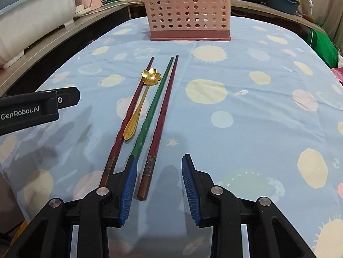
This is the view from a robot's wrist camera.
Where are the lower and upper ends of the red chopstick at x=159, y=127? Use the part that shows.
x=141, y=200 and x=177, y=54
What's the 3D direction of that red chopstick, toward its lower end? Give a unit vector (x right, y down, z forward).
(-0.14, 0.77, -0.62)
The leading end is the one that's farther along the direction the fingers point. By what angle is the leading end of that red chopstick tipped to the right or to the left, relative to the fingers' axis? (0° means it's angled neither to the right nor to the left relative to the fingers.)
13° right
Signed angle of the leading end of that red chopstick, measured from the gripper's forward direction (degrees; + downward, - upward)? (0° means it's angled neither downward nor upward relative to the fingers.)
-34
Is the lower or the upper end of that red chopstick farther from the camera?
upper
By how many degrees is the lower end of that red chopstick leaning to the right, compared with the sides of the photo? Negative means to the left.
-14
